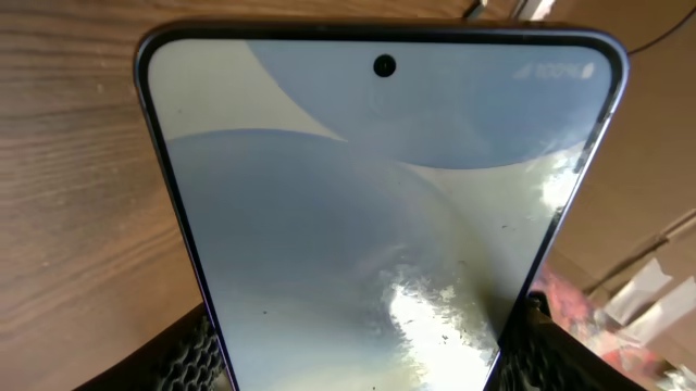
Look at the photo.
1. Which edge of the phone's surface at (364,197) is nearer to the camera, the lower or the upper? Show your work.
Normal (right, down, forward): x=0.00, y=0.51, z=-0.86
Result: the upper edge
